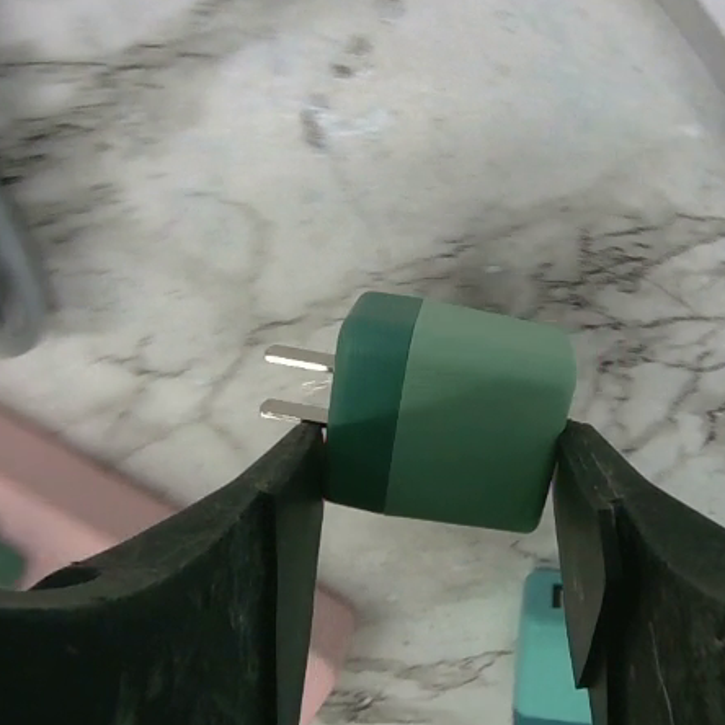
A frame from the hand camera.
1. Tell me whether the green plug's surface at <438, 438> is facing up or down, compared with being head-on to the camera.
down
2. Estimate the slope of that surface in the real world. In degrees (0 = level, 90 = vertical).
8°
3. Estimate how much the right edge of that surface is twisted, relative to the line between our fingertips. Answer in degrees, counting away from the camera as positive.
0
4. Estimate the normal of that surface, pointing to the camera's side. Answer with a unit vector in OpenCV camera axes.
(-0.15, 0.28, -0.95)
